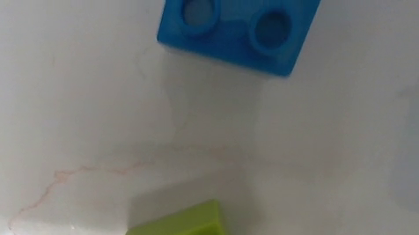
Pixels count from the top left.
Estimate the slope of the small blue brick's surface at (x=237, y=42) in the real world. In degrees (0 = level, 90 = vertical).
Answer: 8°
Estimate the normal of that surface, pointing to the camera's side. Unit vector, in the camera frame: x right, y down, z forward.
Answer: [-0.03, 0.22, -0.97]
